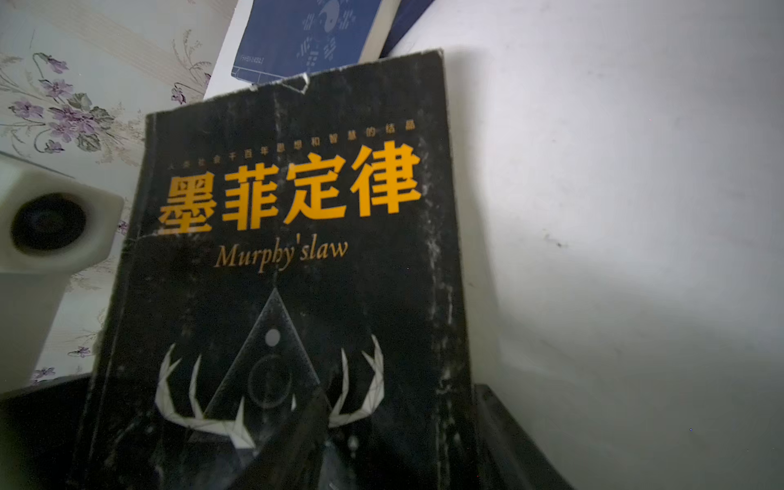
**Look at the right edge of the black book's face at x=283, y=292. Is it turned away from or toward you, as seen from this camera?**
toward me

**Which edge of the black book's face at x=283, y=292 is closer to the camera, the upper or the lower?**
the lower edge

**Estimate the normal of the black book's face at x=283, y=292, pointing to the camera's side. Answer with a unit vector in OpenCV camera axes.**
(-0.26, -0.29, -0.92)

